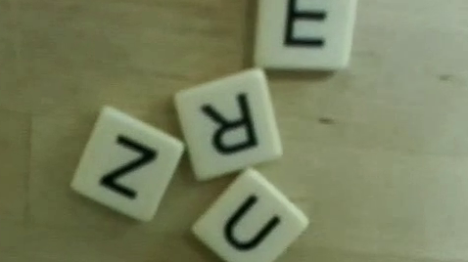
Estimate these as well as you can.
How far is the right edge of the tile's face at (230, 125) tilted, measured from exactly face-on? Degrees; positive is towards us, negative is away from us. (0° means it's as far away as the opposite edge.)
-5
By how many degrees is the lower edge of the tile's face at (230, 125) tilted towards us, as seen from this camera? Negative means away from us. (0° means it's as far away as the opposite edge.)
-8
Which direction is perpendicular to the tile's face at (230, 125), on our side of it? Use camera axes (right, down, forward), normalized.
(0.10, 0.14, -0.98)
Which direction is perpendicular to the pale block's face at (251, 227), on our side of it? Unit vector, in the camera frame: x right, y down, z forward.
(0.10, 0.13, -0.99)
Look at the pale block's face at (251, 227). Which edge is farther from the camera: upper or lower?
the lower edge
